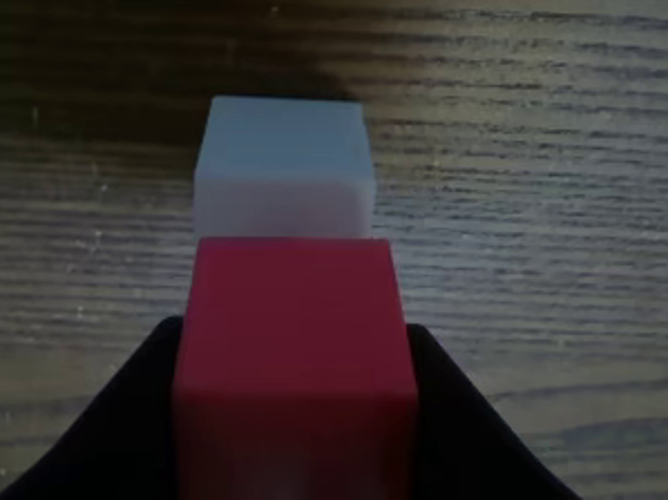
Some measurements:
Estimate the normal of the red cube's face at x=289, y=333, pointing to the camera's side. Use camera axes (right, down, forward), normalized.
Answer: x=0.07, y=-0.78, z=-0.62
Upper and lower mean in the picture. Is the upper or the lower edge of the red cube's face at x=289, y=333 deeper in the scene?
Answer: upper
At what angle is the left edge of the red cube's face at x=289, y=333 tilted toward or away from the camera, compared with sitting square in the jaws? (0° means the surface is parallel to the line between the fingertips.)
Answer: toward by 3 degrees
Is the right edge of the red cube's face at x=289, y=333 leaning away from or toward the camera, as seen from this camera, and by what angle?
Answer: away by 3 degrees
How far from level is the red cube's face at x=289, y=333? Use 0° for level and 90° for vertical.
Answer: 87 degrees
